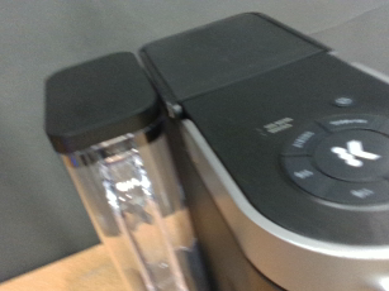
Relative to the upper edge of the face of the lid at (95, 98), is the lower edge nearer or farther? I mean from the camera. Nearer
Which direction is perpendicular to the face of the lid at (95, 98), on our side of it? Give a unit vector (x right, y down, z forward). [-0.19, -0.79, -0.58]
